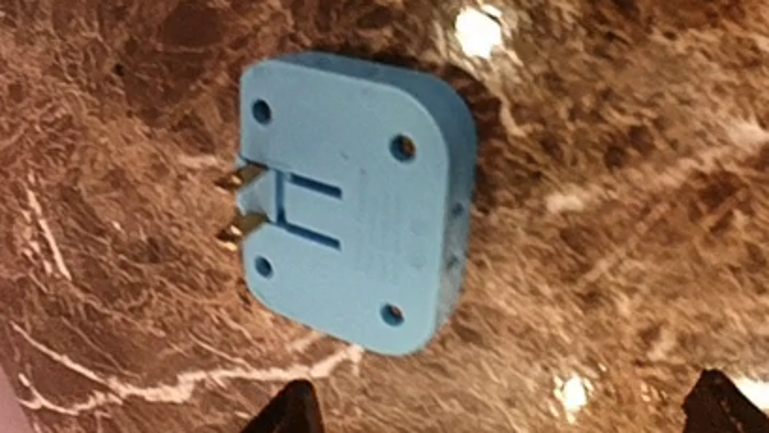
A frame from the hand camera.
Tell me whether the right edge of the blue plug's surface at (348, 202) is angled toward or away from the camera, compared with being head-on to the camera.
toward the camera
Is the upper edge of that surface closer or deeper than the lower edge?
closer
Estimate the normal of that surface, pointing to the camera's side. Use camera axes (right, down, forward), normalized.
(-0.48, 0.36, -0.80)
